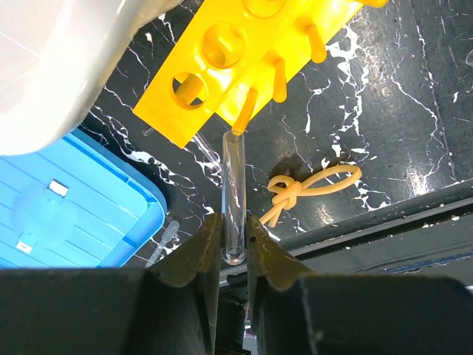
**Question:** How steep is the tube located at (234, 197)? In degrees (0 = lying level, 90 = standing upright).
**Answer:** 69°

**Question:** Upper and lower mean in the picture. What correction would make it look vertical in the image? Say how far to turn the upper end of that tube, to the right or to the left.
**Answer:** 0°

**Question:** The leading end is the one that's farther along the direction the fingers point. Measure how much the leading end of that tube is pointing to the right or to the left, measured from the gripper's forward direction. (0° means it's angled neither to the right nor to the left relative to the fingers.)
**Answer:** left by 1°

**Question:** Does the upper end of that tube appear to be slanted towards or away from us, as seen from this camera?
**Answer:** away

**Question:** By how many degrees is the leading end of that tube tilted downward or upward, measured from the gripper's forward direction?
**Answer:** up by 6°

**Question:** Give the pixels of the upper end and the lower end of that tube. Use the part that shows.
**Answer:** (234, 131) and (235, 265)

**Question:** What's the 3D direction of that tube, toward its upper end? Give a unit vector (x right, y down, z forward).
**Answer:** x=-0.01, y=-0.82, z=0.57

